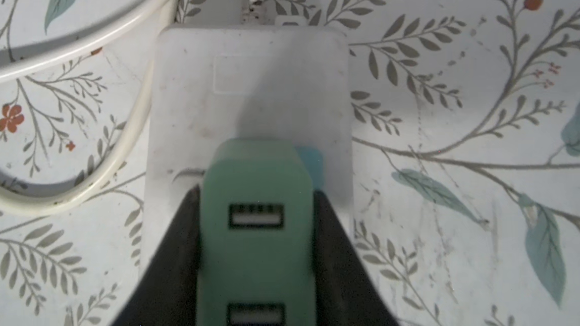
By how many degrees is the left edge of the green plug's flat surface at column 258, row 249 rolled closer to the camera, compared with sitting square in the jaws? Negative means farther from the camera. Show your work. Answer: Normal (right, down, forward): [0.12, 0.25, -0.96]
Line between the fingertips: [1.00, -0.02, 0.09]
Result: 1
